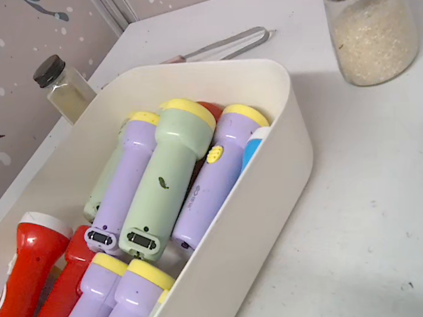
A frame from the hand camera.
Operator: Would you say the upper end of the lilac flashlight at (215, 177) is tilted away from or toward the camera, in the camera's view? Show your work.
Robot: Ends: upper (247, 105); lower (184, 248)
Axis, lower to upper (right, down, forward): (0.40, -0.81, 0.42)
Result: away
